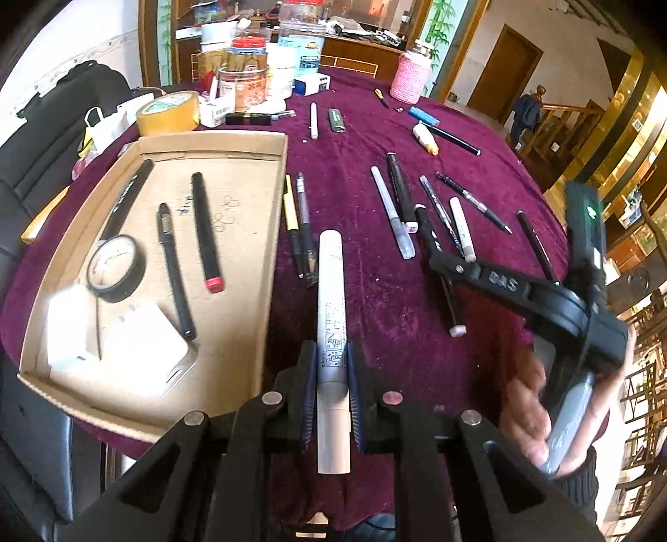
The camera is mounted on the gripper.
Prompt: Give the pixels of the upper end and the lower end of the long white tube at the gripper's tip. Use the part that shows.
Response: (331, 230) and (335, 473)

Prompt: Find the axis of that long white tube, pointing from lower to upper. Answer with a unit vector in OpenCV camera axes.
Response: x=-0.01, y=-0.86, z=0.52

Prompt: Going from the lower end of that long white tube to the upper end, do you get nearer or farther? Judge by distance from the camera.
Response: farther

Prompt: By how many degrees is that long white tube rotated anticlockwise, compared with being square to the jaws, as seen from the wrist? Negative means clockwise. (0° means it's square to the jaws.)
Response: 1

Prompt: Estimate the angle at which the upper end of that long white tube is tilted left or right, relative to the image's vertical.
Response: left by 1°

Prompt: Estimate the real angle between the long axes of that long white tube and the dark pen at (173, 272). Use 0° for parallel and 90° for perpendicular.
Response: 29°

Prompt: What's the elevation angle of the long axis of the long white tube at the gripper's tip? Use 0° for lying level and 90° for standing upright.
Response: 2°

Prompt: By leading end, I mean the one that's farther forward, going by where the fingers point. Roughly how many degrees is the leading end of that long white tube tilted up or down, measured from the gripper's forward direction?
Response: up by 46°

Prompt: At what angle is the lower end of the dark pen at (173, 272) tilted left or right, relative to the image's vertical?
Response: right by 12°

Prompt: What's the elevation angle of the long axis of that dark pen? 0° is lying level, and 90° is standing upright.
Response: 2°

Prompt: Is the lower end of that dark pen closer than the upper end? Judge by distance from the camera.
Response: yes

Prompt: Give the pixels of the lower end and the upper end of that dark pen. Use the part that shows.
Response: (192, 339) and (162, 202)

